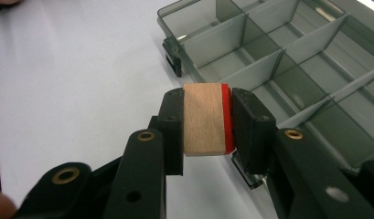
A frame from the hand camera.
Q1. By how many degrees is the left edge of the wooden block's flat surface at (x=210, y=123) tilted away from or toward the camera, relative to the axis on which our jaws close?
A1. 2° away

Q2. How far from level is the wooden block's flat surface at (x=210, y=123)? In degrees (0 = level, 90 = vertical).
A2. 10°

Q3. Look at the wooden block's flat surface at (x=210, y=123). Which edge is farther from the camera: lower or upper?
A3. Upper

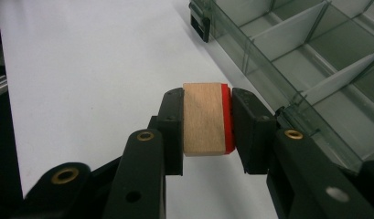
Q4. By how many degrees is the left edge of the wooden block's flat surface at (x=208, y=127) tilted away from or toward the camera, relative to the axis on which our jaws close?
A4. 6° away

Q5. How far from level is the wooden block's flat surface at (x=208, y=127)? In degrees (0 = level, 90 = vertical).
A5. 13°

